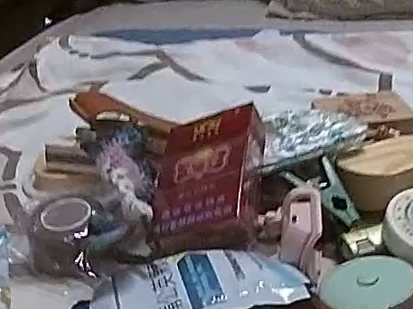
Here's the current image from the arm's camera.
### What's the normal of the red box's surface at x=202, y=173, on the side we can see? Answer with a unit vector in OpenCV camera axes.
(-0.46, -0.67, -0.59)

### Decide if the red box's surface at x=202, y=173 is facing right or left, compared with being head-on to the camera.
left

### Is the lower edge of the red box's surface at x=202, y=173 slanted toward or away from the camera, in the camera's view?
toward

